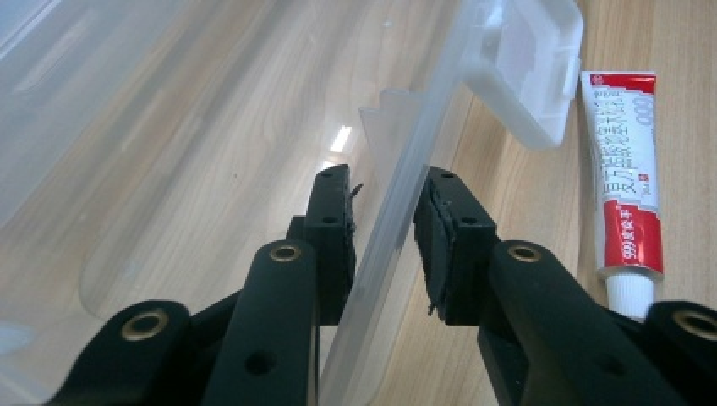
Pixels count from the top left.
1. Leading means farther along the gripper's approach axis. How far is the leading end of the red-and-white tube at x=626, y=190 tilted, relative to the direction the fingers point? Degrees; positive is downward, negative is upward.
-45
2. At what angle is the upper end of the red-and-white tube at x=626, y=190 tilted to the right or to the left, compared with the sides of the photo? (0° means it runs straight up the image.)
Left by 2 degrees.
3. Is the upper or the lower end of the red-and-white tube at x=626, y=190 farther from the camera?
Upper.
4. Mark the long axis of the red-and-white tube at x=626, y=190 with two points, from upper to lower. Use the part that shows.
x=621, y=64 and x=630, y=317
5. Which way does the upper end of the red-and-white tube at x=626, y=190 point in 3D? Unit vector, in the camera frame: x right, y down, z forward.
[0.29, -0.85, 0.44]
